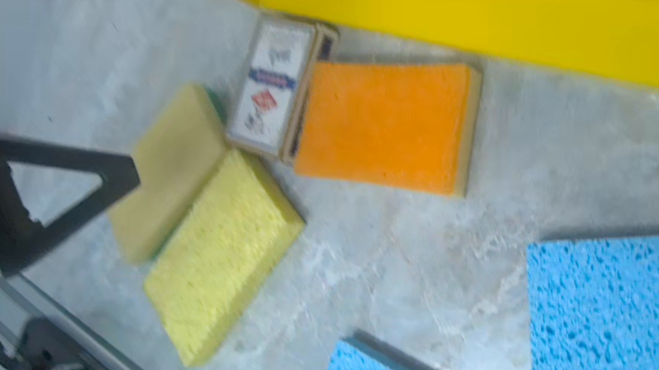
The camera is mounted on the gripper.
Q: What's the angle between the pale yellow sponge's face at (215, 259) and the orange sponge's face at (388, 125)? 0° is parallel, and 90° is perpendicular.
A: 0°
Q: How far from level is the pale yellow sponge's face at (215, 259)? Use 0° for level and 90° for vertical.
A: 1°
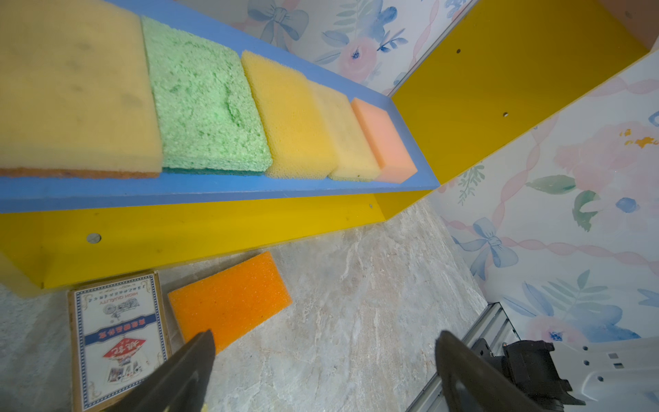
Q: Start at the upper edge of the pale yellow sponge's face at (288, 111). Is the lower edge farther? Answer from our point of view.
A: No
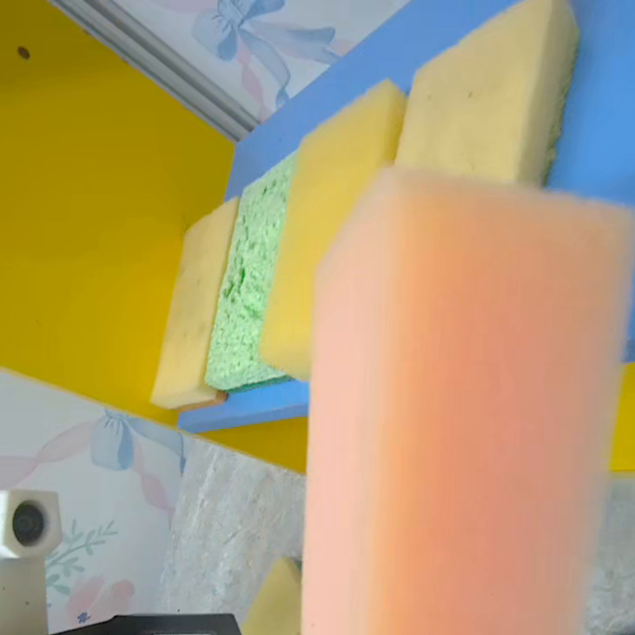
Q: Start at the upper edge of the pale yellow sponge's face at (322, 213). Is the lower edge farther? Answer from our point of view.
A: No
